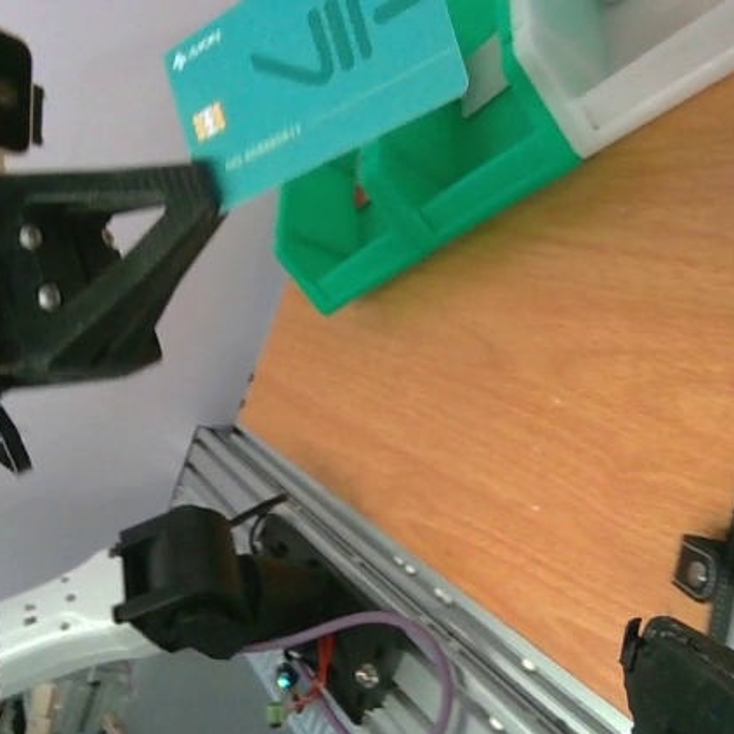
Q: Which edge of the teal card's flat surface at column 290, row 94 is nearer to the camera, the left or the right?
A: The right edge
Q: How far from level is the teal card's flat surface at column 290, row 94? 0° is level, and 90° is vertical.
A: 35 degrees
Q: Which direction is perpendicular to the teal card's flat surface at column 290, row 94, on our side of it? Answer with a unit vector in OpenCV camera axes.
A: [-0.40, 0.07, -0.91]
